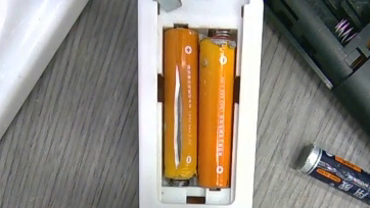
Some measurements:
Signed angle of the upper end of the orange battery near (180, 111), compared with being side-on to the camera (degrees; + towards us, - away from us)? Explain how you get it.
Ends: upper (179, 28); lower (182, 186)
Axis, lower to upper (right, down, forward): (-0.01, -0.99, 0.11)
Result: -5
